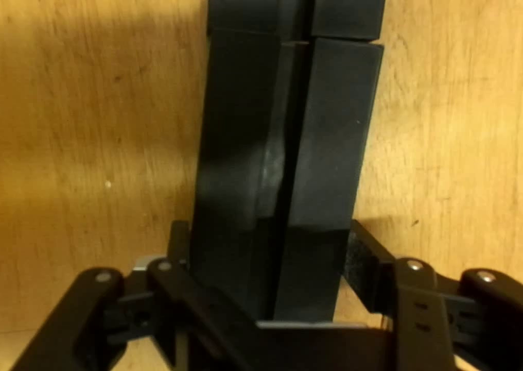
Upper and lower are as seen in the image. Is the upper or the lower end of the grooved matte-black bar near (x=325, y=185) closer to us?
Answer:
upper
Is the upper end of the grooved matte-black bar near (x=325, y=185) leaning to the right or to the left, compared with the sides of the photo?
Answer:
right
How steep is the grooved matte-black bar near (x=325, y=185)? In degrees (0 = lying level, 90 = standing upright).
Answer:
1°
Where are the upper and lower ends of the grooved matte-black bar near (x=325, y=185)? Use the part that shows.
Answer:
(x=352, y=39) and (x=300, y=325)
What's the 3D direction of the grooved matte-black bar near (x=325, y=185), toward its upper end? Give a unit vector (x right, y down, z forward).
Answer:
x=0.14, y=-0.97, z=-0.20
